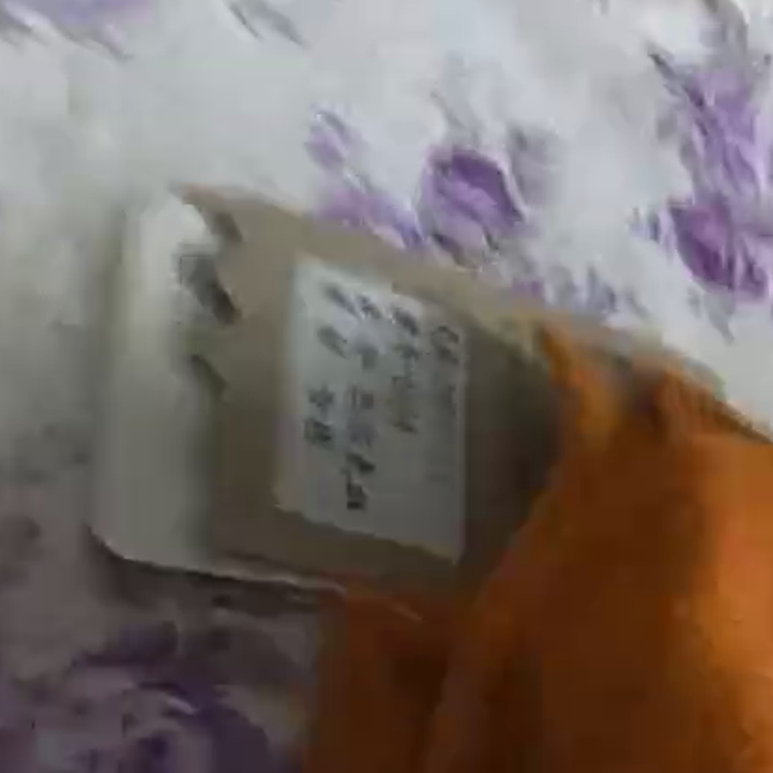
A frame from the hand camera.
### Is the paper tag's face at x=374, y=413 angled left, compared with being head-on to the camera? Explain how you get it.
Normal (right, down, forward): [0.45, -0.46, -0.76]
Result: No.

